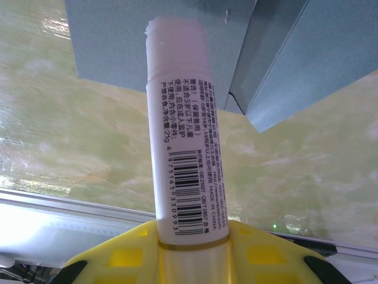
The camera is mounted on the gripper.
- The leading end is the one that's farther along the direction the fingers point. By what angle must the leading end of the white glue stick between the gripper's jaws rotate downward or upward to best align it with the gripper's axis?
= turn it down by 61°
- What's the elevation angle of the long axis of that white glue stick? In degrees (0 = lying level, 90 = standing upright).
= 53°
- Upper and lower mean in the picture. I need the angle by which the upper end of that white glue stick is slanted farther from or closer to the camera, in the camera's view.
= farther by 8°
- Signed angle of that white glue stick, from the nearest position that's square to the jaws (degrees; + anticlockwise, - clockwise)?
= 5
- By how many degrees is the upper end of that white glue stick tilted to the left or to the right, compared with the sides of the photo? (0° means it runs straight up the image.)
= left by 6°
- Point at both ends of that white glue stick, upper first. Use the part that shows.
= (x=173, y=16) and (x=197, y=248)
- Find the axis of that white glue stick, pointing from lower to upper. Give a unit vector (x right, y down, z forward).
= x=-0.10, y=-0.99, z=0.08
